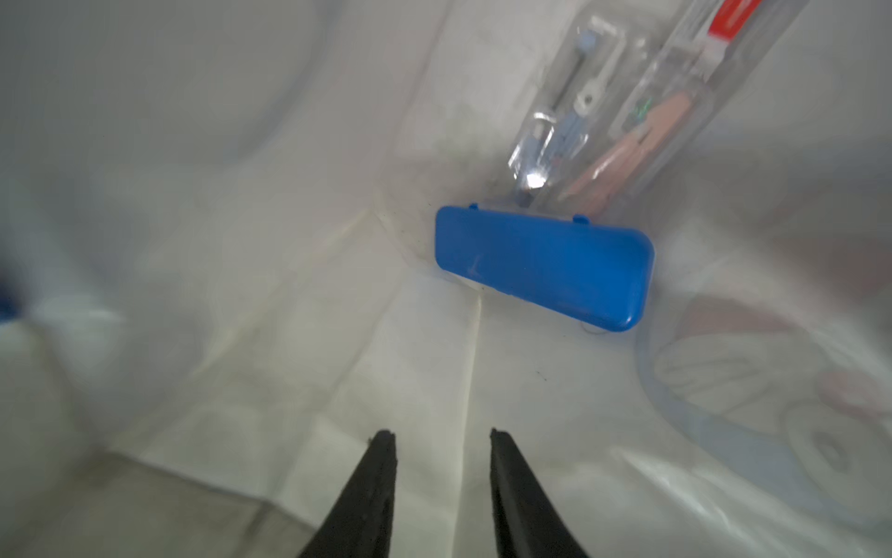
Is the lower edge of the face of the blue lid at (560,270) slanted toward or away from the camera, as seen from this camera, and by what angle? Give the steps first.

Normal (right, down, forward): (-0.75, 0.10, -0.65)
Result: Away by 5°

